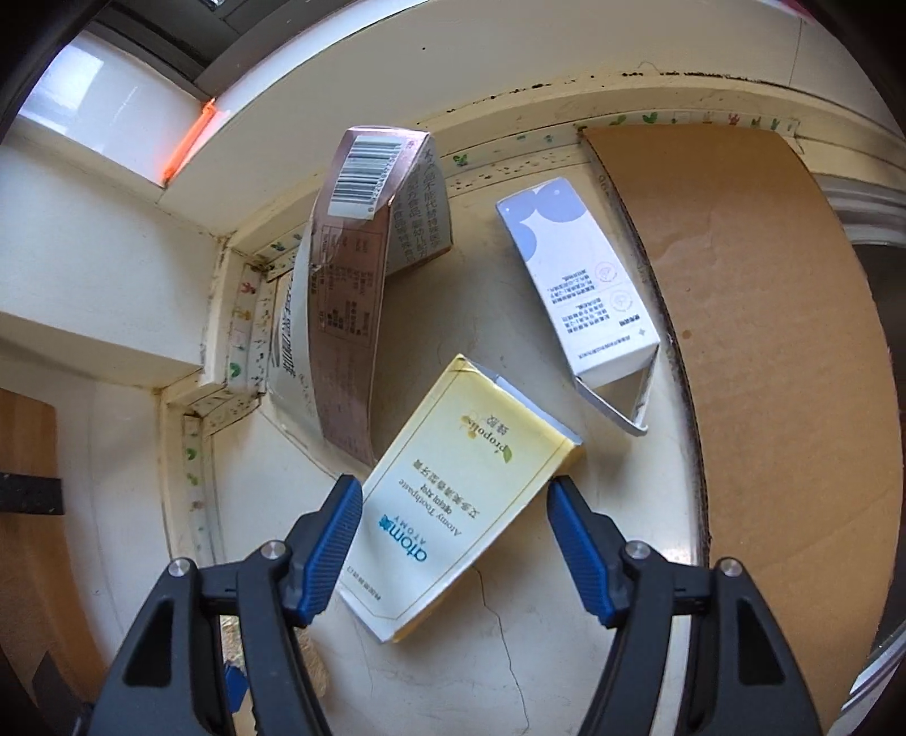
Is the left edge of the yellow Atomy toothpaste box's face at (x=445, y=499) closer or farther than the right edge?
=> Farther
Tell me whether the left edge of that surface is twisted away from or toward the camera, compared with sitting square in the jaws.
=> Away
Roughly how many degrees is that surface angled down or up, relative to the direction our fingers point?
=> Up by 18 degrees
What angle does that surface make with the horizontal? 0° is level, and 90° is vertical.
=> 6 degrees
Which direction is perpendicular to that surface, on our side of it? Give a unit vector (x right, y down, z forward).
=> (-0.31, -0.11, -0.94)
